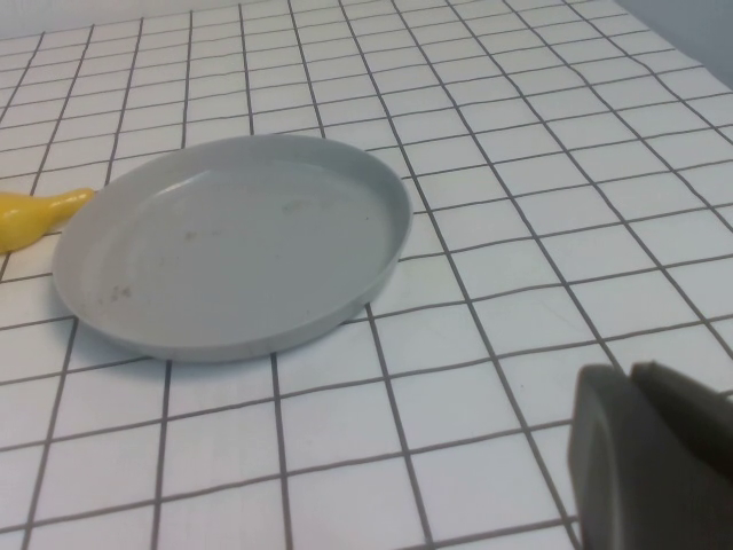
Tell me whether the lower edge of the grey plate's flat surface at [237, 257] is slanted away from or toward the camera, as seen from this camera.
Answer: toward the camera
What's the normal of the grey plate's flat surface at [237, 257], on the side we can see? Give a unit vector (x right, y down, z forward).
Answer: [-0.05, -0.77, -0.63]
